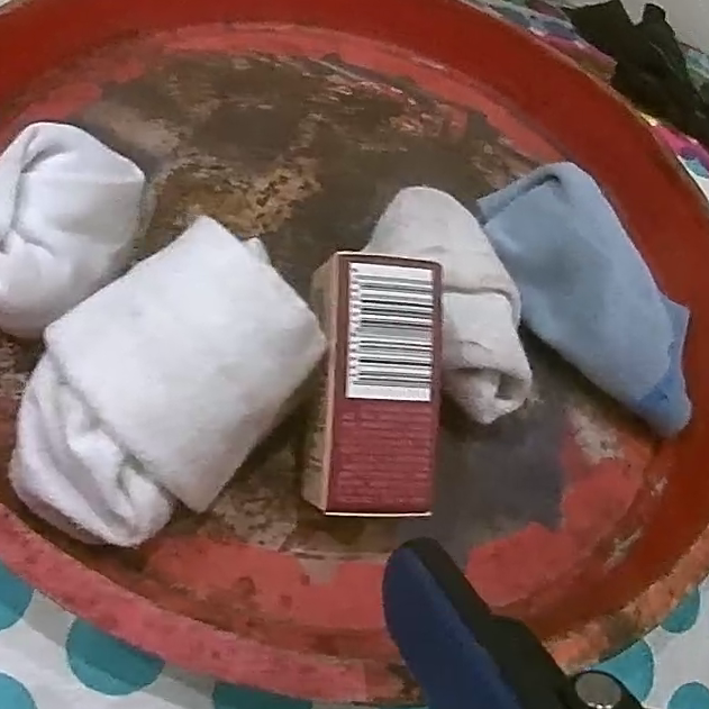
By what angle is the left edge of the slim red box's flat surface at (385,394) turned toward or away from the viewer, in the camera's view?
17 deg toward

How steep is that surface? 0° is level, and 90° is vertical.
32 deg

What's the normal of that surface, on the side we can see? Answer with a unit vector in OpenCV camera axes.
x=0.24, y=-0.05, z=-0.97

